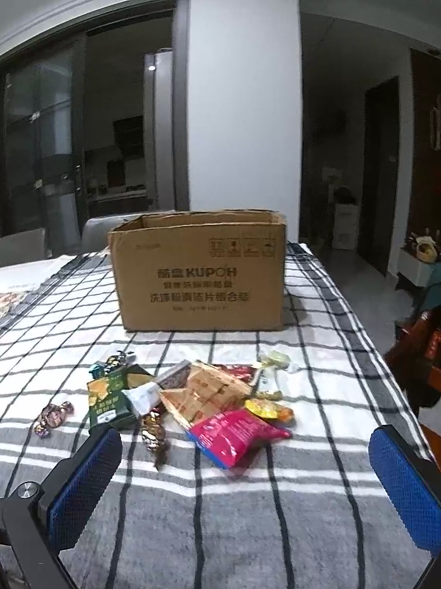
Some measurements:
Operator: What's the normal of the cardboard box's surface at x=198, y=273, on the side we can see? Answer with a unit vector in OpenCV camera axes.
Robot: [-0.08, 0.41, -0.91]
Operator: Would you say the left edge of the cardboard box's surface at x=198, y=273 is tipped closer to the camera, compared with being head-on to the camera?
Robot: no
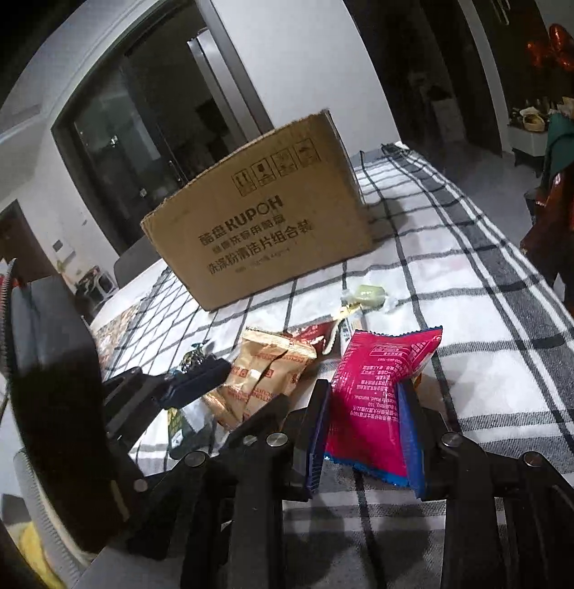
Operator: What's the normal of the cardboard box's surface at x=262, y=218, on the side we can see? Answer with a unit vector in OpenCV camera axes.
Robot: [-0.14, 0.64, -0.75]
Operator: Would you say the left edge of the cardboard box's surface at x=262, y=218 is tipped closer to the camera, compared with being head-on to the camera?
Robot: no
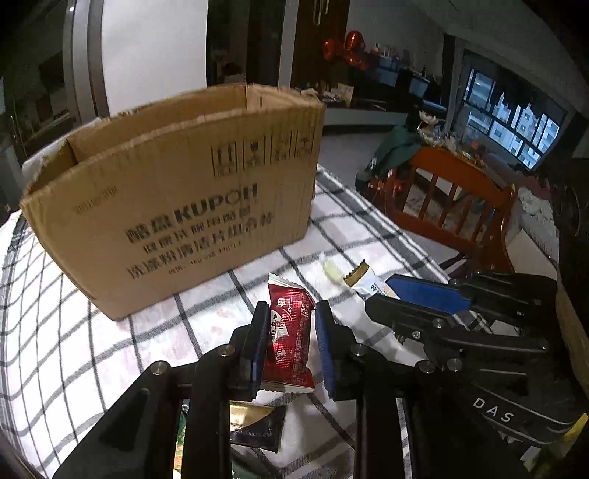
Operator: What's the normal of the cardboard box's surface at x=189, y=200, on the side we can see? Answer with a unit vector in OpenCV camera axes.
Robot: [0.56, 0.65, -0.52]
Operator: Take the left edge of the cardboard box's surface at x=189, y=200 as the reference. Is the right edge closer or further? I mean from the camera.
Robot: further
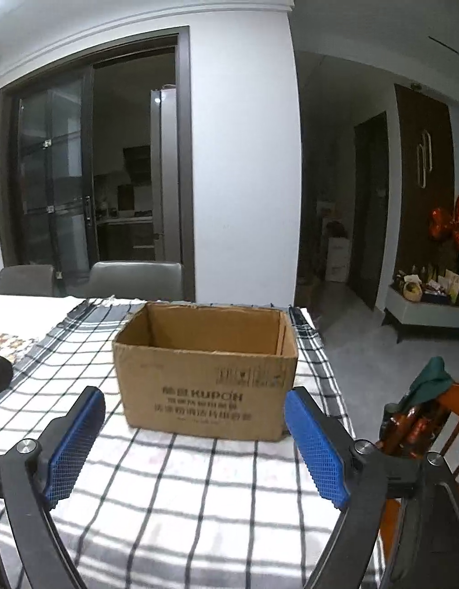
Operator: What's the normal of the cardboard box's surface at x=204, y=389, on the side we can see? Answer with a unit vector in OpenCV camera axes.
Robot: [-0.06, 0.35, -0.93]
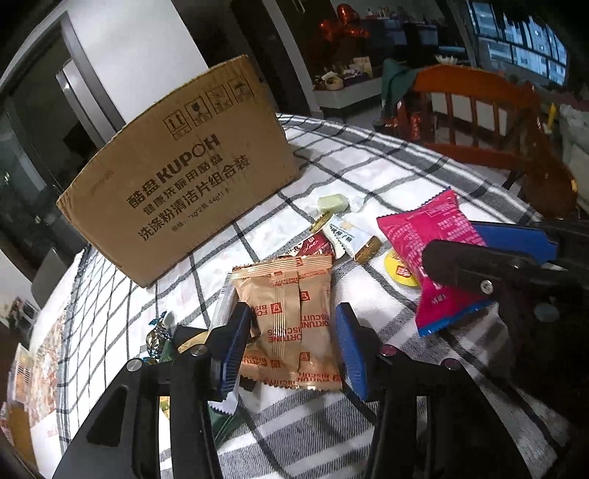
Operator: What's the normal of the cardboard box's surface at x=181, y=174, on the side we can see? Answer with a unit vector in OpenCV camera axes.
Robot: [0.48, 0.53, -0.70]
